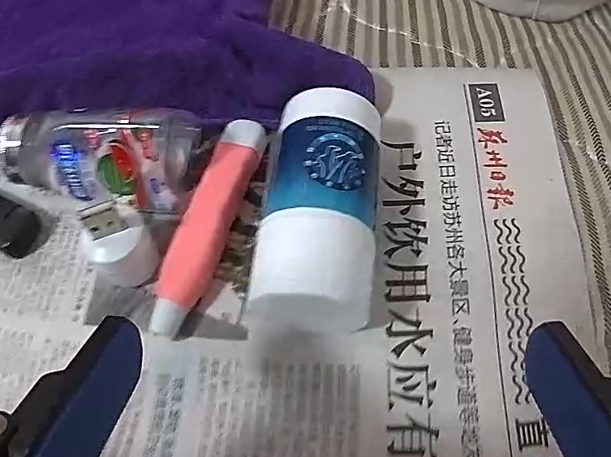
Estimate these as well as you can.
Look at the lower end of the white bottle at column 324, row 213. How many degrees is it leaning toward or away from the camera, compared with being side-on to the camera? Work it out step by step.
Ends: lower column 307, row 337; upper column 341, row 89
Axis, upper to lower (right, down, forward): x=-0.14, y=0.89, z=-0.43
Result: toward by 29°

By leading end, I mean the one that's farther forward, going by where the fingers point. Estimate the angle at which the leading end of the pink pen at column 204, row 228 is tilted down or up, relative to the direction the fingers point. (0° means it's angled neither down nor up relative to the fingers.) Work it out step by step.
Ends: upper column 251, row 120; lower column 161, row 337
Axis, lower to upper (right, down, forward): x=0.28, y=-0.86, z=0.43
Fingers: x=0.05, y=-0.34, z=0.94
Result: up by 43°

